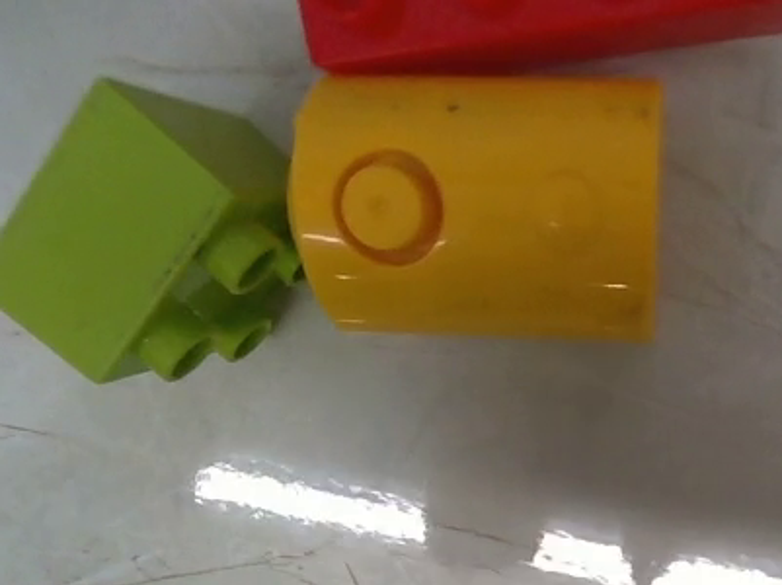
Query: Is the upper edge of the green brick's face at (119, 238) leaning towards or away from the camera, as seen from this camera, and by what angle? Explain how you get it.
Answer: Normal (right, down, forward): [-0.34, 0.07, -0.94]
Result: towards by 3 deg
